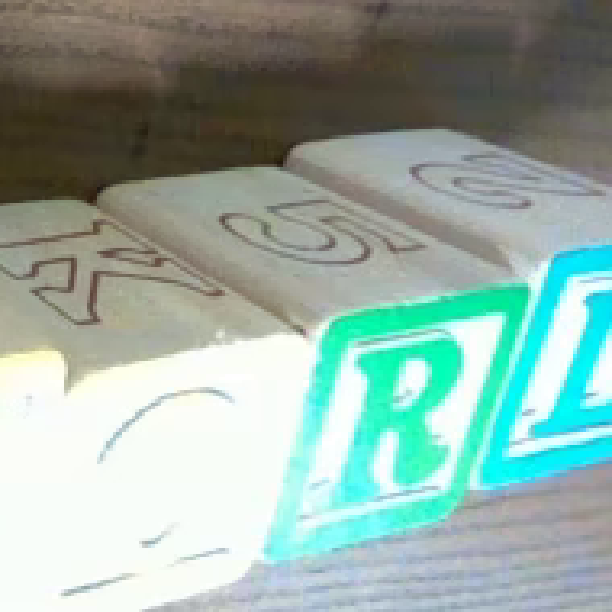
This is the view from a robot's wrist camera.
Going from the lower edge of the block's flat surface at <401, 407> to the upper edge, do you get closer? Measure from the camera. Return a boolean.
true

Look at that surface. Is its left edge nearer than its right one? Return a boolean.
true

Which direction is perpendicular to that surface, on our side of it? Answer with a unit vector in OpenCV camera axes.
(0.75, 0.44, -0.50)

